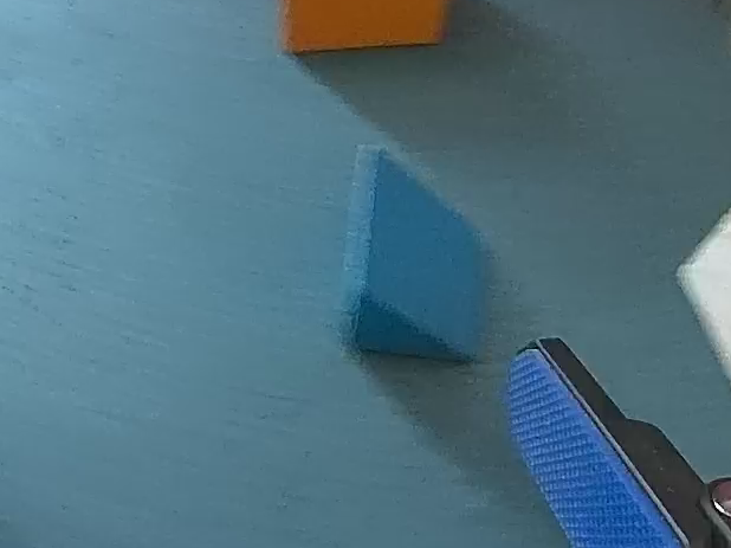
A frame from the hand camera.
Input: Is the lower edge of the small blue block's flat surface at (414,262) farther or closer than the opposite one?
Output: Closer
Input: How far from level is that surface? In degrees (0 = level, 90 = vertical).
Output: 44°
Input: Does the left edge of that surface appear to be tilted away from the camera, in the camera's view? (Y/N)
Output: N
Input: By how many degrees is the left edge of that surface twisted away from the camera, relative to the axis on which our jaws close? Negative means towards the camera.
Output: -38
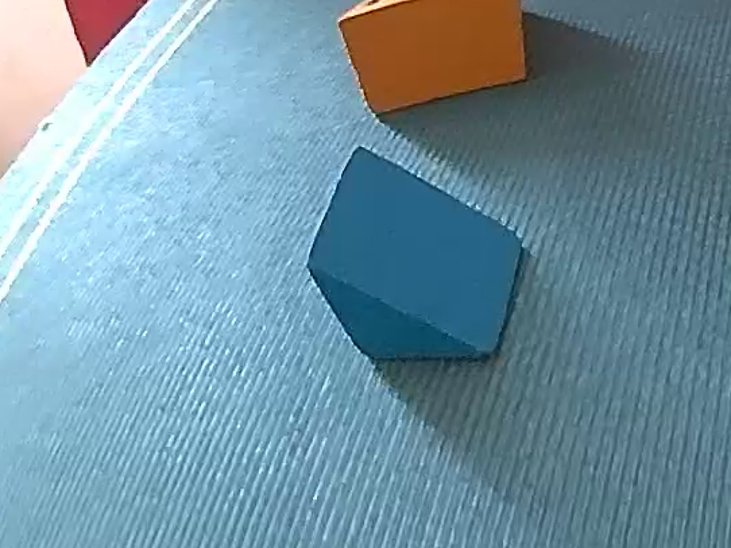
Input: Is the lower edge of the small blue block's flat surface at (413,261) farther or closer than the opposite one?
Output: Closer
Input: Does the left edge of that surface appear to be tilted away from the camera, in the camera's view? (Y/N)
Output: N
